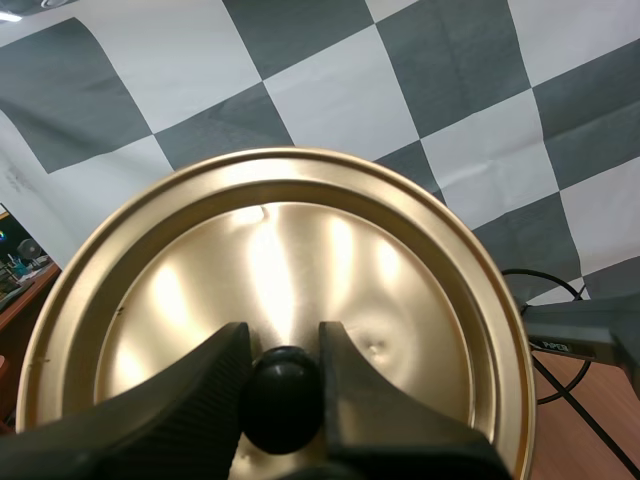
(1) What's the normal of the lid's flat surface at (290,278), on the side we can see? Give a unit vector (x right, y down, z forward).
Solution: [0.02, -0.17, -0.99]
